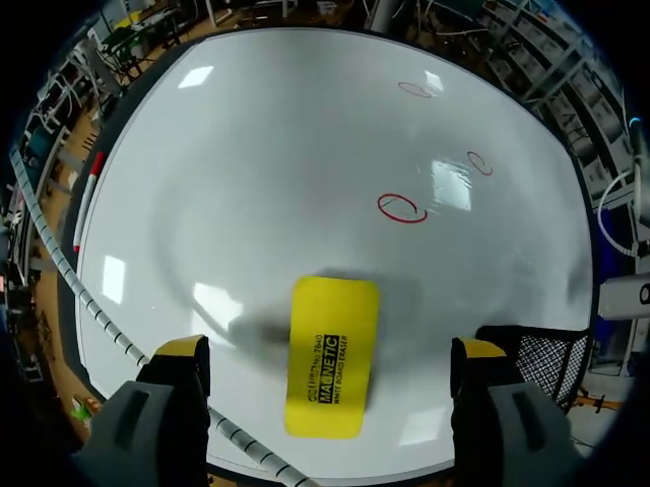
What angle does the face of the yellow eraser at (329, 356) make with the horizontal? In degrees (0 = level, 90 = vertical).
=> 2 deg.
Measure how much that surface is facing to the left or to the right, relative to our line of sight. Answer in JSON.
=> {"direction": "right", "degrees": 3}
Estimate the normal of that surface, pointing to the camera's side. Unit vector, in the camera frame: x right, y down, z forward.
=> [0.02, -0.19, -0.98]
